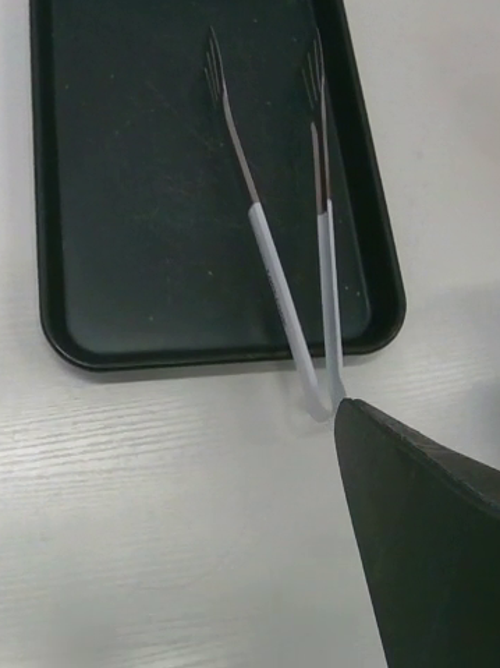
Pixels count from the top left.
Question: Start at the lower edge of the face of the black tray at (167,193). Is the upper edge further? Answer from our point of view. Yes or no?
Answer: yes

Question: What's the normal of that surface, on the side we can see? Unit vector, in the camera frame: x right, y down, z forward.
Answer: x=0.23, y=-0.28, z=-0.93

